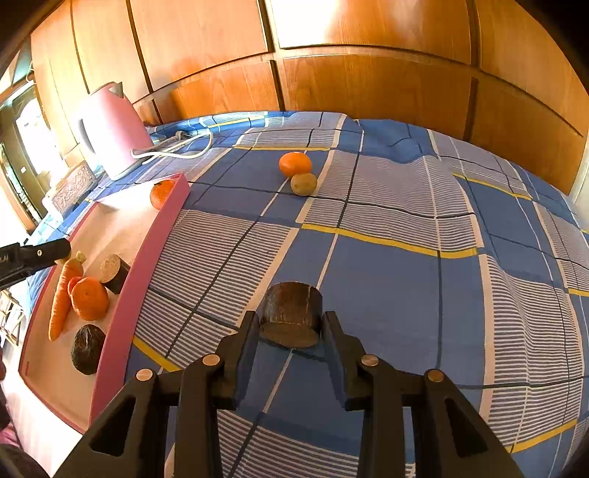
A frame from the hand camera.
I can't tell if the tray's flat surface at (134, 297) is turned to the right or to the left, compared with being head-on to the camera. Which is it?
right

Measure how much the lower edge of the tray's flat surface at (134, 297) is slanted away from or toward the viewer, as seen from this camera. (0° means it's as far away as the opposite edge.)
0 degrees

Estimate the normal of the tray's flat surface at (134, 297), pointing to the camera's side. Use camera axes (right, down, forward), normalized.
[1.00, -0.06, 0.01]

